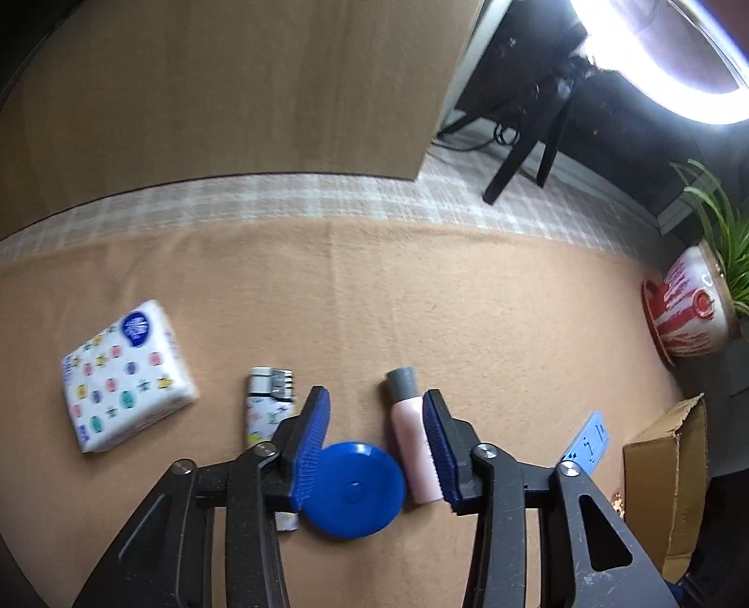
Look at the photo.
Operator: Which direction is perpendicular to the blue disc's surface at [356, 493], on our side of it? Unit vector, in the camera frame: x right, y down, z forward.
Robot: (0.22, -0.43, -0.88)
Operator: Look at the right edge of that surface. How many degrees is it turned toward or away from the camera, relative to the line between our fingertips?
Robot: 12° away from the camera
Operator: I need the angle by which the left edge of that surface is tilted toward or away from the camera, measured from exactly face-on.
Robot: 9° toward the camera
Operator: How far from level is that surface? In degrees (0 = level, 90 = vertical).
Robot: 2°
